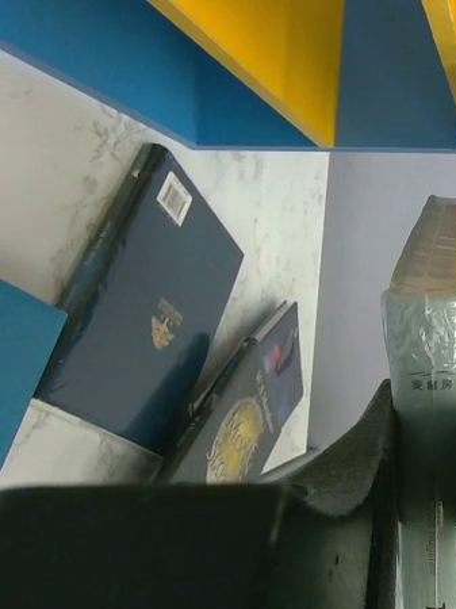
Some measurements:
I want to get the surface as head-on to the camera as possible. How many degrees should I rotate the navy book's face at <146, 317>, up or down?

turn it 7 degrees up

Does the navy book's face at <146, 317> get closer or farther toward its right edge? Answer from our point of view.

farther

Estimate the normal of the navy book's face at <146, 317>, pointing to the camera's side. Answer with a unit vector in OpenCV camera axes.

(0.86, 0.07, -0.51)

